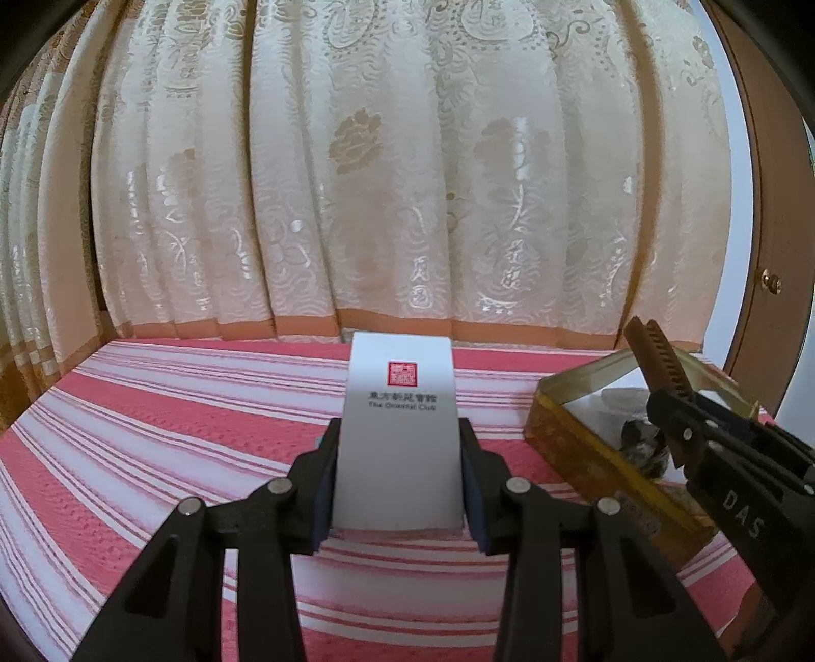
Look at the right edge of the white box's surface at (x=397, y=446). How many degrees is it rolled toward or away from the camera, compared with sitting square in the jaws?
5° away
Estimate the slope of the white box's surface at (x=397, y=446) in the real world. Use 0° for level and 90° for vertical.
28°
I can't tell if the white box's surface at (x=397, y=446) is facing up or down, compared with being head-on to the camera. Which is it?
up
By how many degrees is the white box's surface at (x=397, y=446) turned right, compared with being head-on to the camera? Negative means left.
6
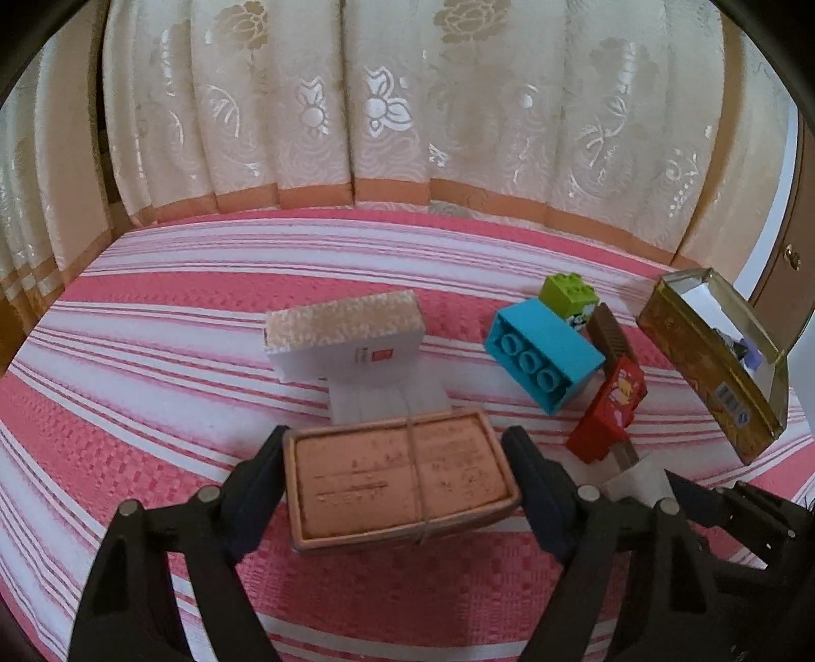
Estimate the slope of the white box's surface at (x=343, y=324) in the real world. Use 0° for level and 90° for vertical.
16°
